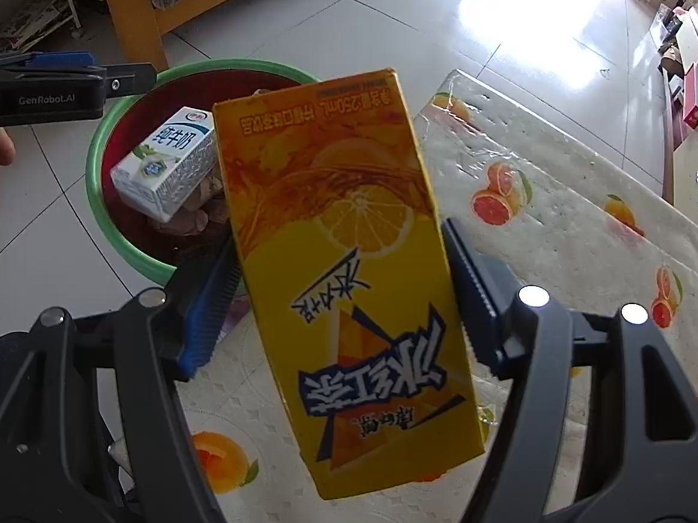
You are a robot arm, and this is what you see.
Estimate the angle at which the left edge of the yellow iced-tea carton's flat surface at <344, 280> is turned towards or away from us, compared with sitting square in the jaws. 1 degree towards
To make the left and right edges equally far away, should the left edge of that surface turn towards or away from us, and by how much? turn it 1 degree away from us
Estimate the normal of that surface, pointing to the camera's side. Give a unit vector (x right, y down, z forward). x=0.03, y=0.05, z=-1.00
